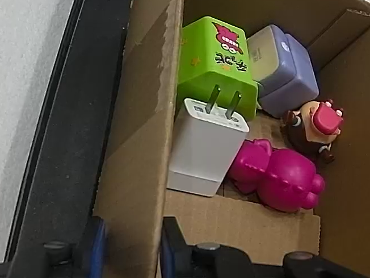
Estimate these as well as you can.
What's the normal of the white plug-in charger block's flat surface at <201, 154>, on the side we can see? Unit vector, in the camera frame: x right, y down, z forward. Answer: x=0.19, y=0.51, z=-0.84
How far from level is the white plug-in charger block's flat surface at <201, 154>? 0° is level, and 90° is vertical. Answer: 58 deg
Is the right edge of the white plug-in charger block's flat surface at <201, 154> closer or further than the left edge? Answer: further
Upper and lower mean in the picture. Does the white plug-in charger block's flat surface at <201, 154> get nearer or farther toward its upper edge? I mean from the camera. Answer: nearer
